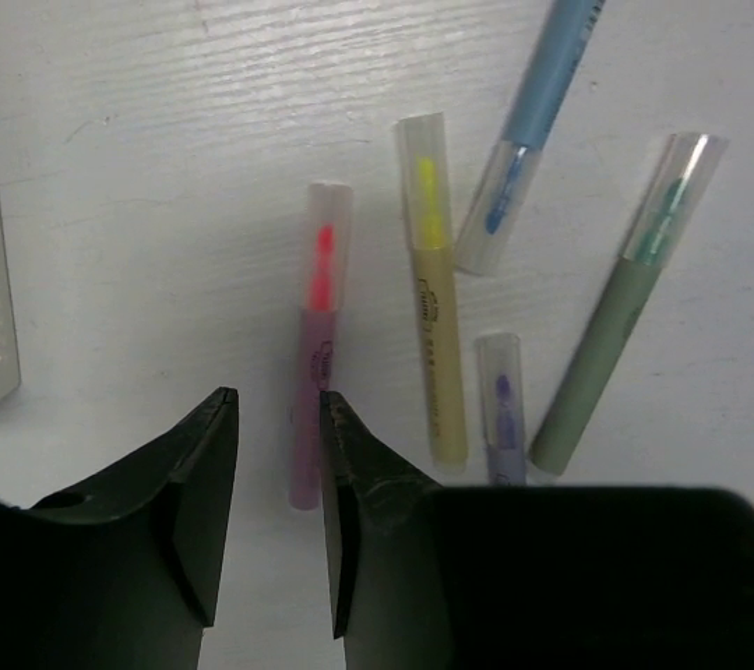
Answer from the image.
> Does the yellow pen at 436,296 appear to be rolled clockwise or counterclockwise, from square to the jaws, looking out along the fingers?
counterclockwise
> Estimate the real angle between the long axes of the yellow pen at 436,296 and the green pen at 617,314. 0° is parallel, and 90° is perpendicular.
25 deg
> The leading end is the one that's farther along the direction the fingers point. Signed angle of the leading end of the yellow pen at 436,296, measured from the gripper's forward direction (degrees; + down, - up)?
-58
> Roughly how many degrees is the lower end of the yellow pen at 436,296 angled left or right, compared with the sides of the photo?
right by 5 deg
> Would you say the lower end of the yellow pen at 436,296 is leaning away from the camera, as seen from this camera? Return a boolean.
true
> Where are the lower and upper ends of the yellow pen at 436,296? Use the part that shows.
450,471 and 420,116
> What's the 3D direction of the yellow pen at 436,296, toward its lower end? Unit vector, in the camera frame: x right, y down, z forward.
(0.11, 0.94, 0.33)
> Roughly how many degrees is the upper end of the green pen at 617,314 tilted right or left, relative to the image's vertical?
right by 25 deg
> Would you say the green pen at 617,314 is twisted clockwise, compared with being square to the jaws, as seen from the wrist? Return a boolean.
true
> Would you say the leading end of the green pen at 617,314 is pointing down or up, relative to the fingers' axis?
up
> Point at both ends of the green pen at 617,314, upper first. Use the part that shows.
702,133 and 543,470
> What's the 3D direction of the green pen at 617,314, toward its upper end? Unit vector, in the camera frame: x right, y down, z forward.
(0.30, -0.92, -0.25)
